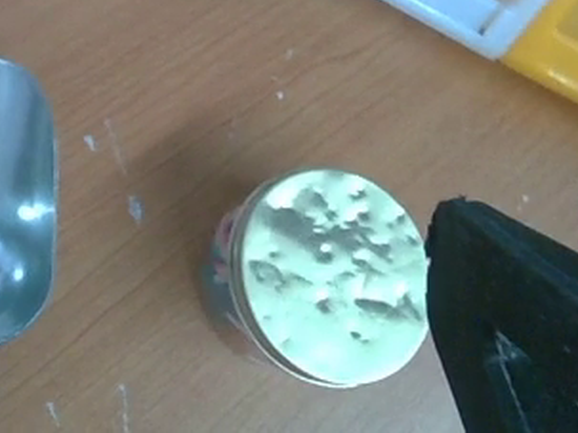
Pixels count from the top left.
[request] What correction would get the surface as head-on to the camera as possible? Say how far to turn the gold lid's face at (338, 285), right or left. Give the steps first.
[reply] Normal (right, down, forward): (0.39, -0.14, -0.91)
Result: turn it 26 degrees left
